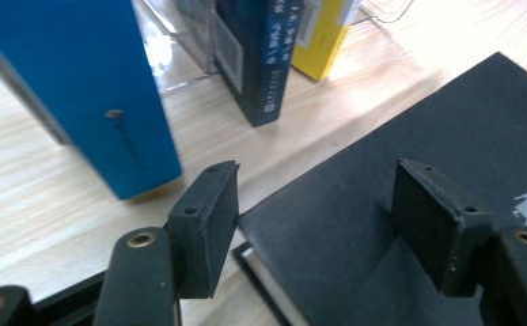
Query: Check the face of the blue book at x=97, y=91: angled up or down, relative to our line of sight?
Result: Down.
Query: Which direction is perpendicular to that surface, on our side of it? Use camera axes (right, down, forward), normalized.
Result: [0.52, 0.73, -0.43]
